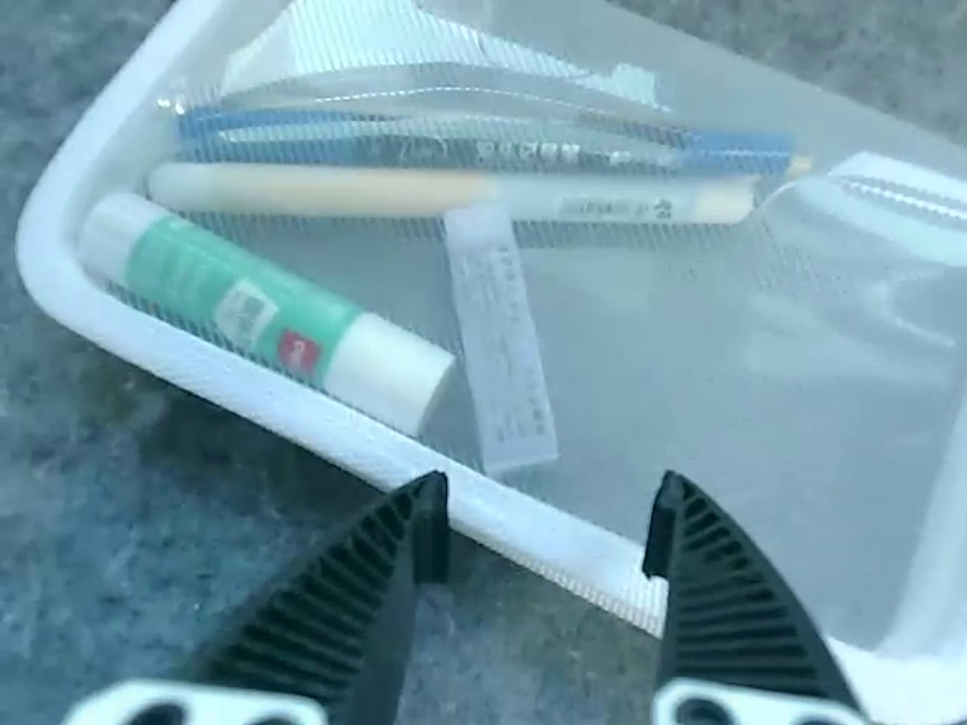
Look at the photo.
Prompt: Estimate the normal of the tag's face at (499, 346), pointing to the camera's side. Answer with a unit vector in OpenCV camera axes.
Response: (0.05, -0.28, -0.96)

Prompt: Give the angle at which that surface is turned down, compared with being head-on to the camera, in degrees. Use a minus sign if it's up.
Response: -18

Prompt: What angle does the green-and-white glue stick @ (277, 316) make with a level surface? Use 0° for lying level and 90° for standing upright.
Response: 8°

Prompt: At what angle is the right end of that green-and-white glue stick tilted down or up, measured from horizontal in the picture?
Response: down by 27°

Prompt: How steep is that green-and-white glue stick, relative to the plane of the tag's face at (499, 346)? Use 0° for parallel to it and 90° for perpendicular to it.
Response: 8°

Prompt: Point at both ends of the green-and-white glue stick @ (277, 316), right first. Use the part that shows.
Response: (437, 397) and (87, 219)

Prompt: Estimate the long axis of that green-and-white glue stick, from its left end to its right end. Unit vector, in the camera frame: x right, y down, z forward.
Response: (0.89, 0.46, 0.05)

